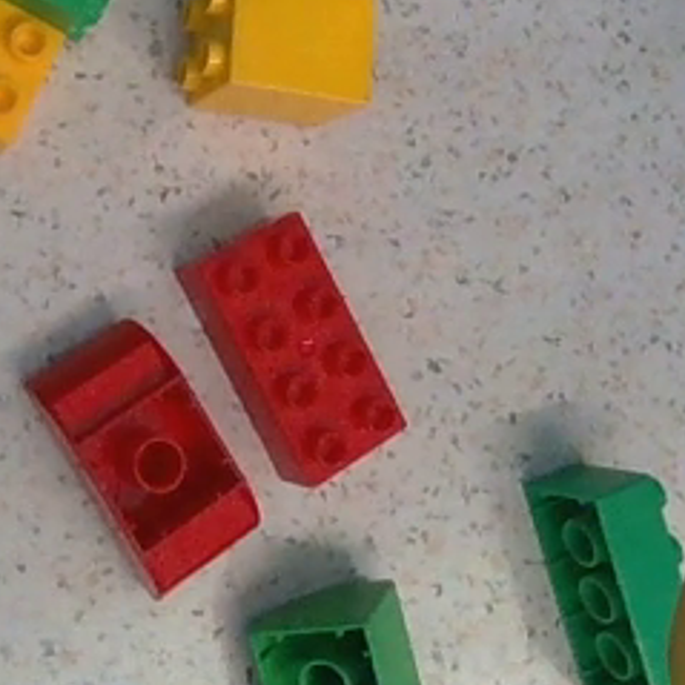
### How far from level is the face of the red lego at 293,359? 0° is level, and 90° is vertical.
4°.

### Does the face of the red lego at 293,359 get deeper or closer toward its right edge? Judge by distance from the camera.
Deeper.

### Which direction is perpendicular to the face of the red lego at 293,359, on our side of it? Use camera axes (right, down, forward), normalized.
x=0.40, y=0.00, z=-0.92

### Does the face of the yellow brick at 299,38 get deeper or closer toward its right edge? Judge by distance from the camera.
Deeper.

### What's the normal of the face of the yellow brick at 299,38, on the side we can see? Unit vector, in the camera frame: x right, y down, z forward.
x=0.44, y=0.01, z=-0.90

